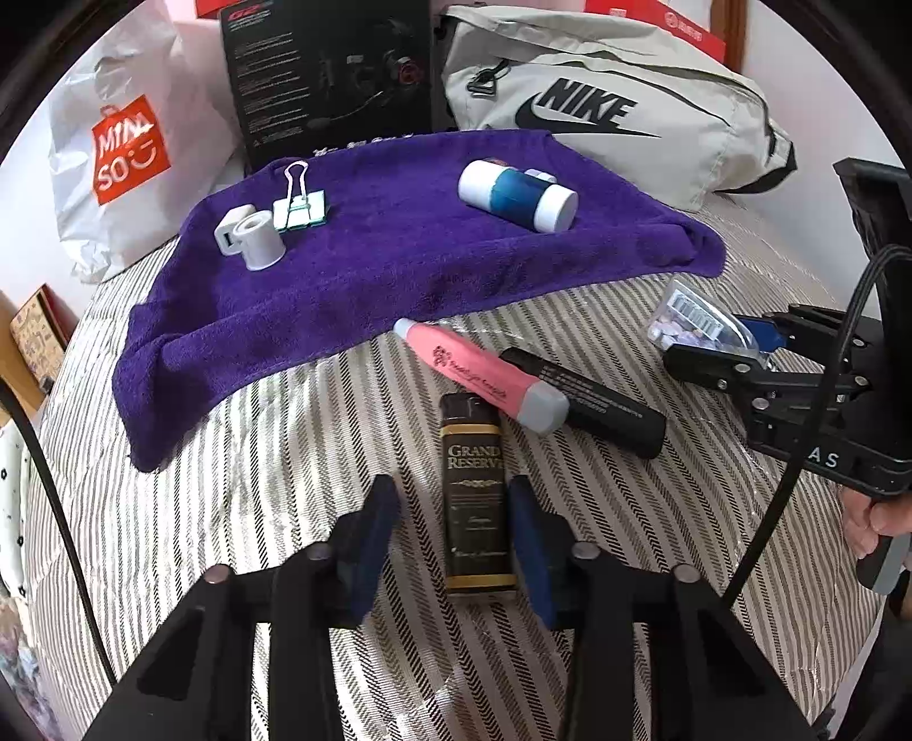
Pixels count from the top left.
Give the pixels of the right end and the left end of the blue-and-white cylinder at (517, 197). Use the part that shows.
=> (572, 221) and (460, 176)
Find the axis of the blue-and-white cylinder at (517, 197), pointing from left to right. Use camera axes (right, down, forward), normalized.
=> (0.77, 0.54, -0.35)
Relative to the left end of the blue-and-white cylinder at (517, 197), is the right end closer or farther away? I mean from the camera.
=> Closer
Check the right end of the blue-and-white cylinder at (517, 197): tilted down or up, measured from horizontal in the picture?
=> Down
